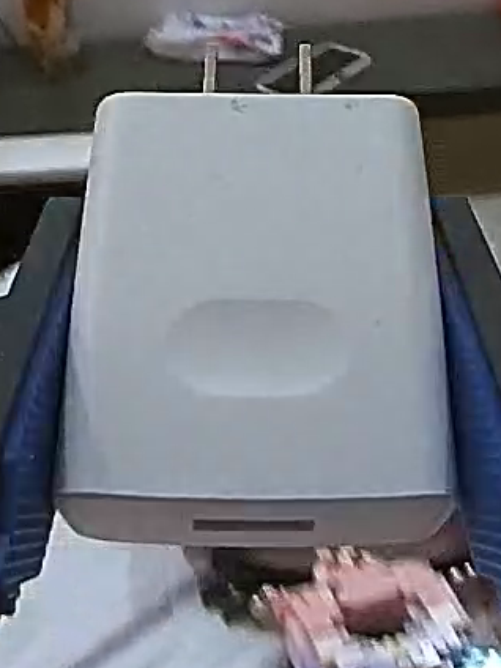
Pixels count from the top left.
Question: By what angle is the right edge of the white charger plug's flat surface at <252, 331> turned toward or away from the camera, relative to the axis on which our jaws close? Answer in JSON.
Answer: {"direction": "toward", "degrees": 2}

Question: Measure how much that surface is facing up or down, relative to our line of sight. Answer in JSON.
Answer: {"direction": "up", "degrees": 22}

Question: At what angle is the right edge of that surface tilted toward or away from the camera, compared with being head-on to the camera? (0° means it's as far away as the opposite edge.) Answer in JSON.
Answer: {"direction": "toward", "degrees": 1}

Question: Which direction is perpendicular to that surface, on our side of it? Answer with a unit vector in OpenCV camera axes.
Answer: (-0.01, -0.37, -0.93)

